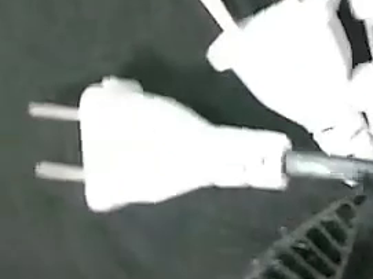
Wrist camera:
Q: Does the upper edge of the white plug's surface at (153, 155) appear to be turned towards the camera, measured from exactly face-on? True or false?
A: True.
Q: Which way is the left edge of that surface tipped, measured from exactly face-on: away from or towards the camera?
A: Away from the camera.
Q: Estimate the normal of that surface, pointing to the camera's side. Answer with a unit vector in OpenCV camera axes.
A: [-0.43, 0.33, -0.84]
